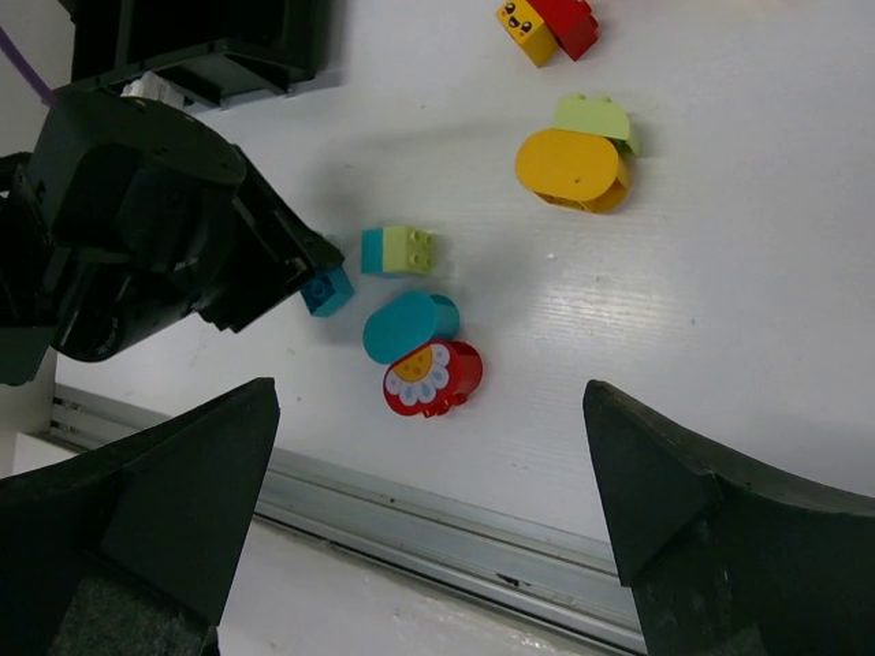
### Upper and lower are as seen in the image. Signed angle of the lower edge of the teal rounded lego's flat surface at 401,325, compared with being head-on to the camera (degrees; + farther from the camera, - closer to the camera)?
-5

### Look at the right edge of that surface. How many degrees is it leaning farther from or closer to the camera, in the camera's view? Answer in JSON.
{"direction": "closer", "degrees": 34}

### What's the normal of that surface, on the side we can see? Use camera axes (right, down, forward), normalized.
x=-0.50, y=-0.07, z=-0.86

